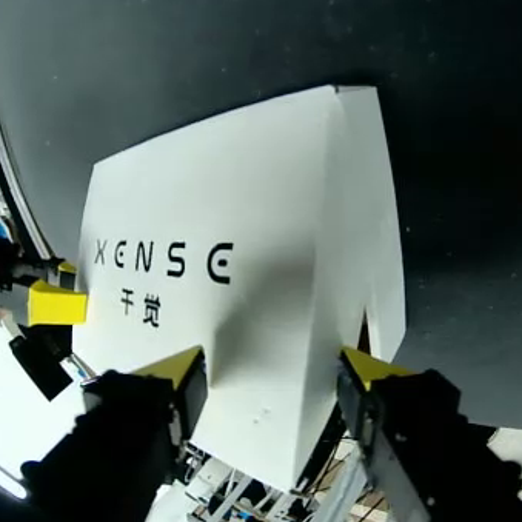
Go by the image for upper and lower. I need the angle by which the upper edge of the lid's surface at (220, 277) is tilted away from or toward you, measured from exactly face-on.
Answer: away by 4 deg
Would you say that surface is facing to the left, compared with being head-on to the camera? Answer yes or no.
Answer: yes
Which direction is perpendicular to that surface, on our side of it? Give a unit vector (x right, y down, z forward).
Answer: [-0.59, -0.08, -0.80]
